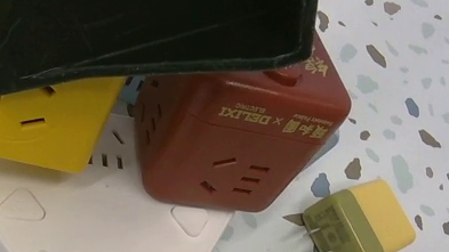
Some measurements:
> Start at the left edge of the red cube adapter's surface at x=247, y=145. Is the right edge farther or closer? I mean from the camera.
Farther
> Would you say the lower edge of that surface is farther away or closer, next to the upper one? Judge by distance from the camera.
Farther away
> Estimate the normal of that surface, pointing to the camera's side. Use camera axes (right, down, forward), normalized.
[0.16, 0.67, -0.73]
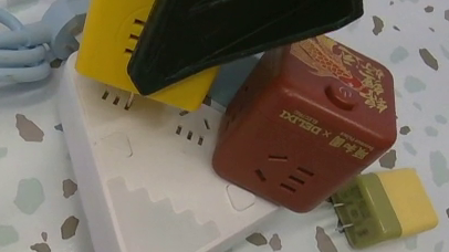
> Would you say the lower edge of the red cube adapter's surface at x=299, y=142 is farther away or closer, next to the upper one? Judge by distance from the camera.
Farther away
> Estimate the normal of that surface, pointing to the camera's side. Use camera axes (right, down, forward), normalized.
[-0.15, 0.59, -0.79]
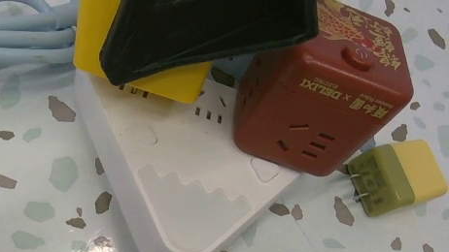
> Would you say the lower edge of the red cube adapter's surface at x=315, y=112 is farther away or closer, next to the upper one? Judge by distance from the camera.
Farther away
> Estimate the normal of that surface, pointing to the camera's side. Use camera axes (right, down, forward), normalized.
[-0.12, 0.65, -0.75]
